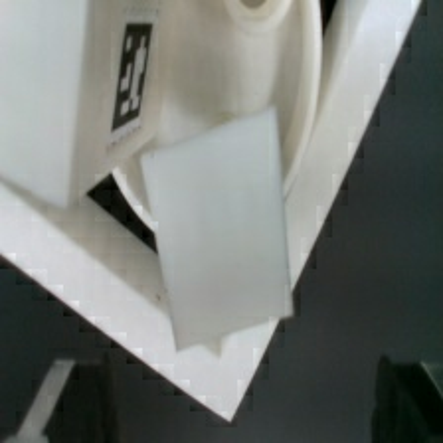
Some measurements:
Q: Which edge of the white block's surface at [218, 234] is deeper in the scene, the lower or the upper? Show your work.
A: Normal (right, down, forward): (0.05, 0.39, -0.92)
Result: Lower.
